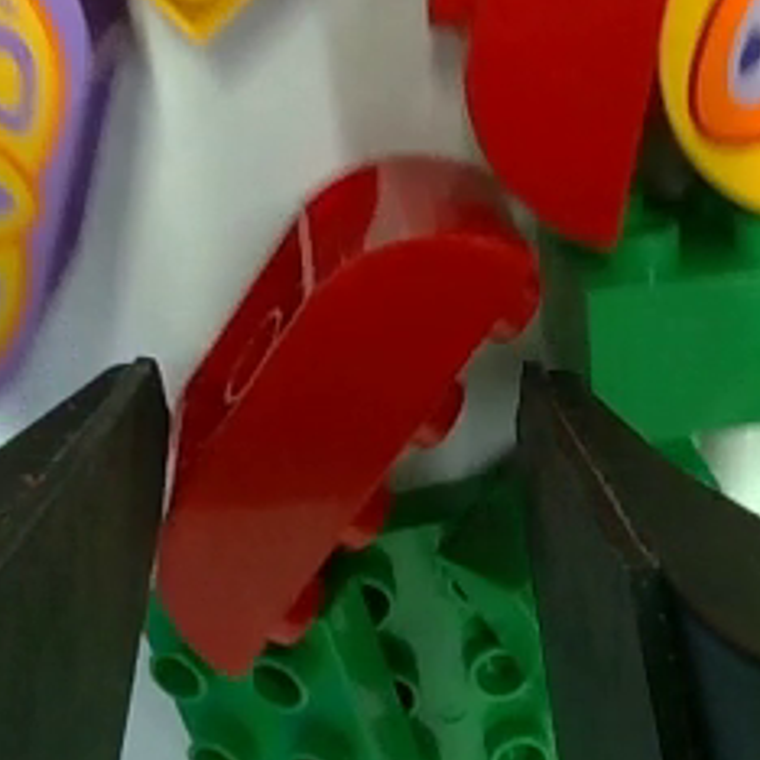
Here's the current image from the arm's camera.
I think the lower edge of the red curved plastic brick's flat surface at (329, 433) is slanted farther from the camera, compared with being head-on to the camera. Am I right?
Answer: Yes
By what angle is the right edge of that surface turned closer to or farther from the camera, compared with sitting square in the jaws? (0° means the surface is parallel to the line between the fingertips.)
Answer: 1 degree farther from the camera
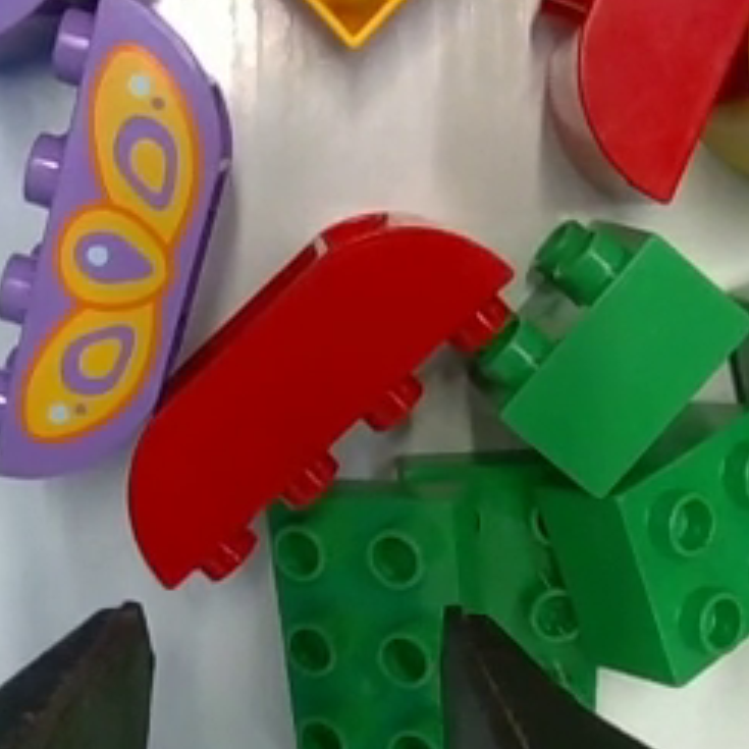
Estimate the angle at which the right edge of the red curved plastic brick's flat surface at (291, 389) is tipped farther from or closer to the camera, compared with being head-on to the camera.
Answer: 0 degrees
